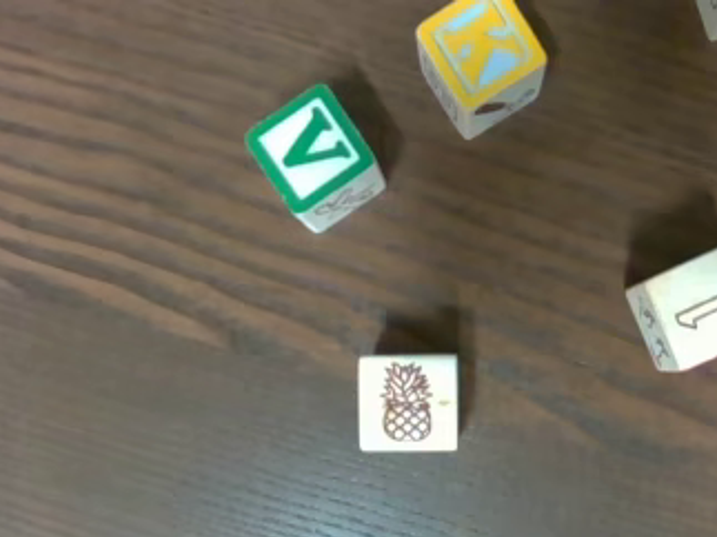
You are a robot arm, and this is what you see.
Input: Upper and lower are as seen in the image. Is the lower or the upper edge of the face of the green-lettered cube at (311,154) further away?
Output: the upper edge
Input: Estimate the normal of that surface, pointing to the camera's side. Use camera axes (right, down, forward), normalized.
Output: x=-0.15, y=-0.13, z=-0.98
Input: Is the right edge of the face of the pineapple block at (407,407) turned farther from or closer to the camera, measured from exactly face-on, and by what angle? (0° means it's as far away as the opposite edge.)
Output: closer to the camera by 5 degrees
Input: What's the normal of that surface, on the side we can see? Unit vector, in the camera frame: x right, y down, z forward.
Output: x=-0.15, y=-0.12, z=-0.98
